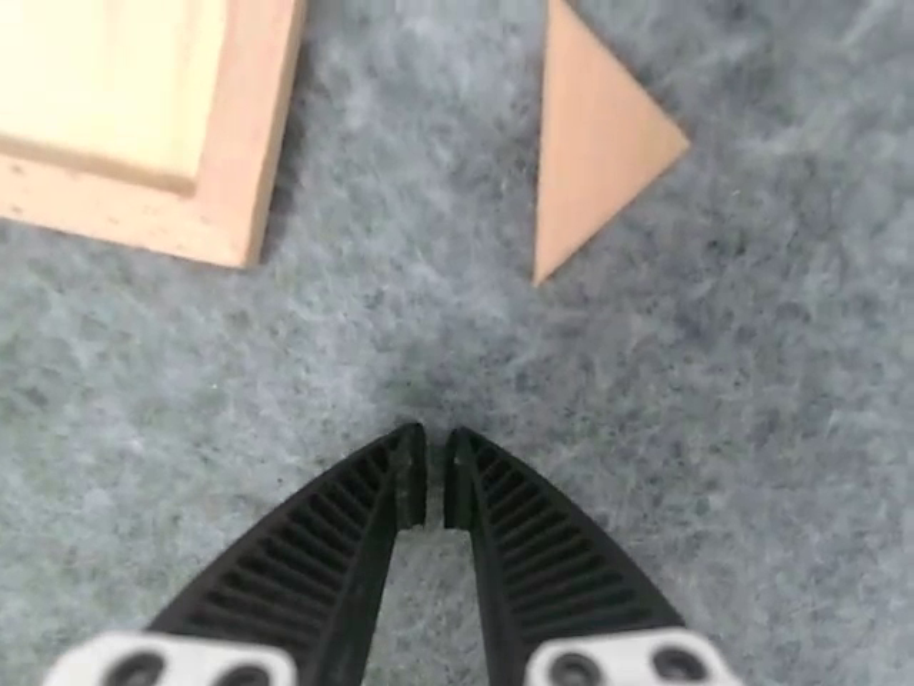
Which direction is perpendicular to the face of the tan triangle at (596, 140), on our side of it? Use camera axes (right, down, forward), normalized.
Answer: x=-0.05, y=0.15, z=-0.99
